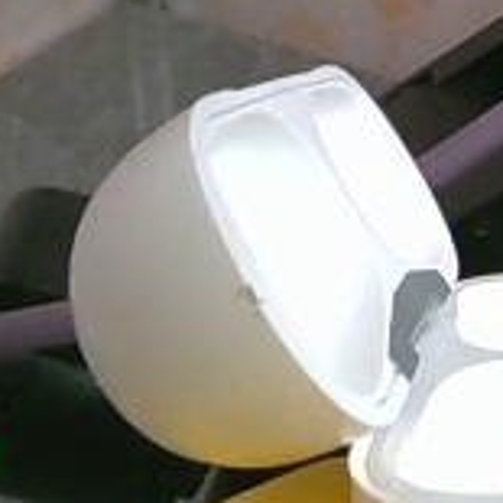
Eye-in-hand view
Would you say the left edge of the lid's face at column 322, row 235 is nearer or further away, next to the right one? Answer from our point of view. Nearer.
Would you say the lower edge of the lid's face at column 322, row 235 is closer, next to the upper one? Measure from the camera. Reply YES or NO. YES
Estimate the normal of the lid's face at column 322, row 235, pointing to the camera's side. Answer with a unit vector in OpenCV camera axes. [0.82, -0.44, -0.37]
